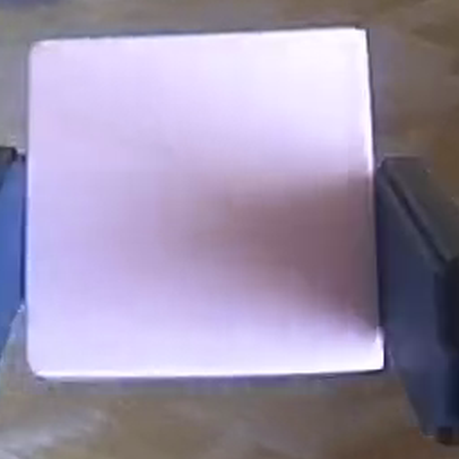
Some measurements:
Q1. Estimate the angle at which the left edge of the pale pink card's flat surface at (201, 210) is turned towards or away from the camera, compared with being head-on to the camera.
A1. 2° away from the camera

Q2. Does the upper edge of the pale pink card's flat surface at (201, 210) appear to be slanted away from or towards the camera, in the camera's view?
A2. away from the camera

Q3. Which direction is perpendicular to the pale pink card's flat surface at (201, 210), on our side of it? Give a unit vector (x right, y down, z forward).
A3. x=-0.01, y=-0.19, z=-0.98

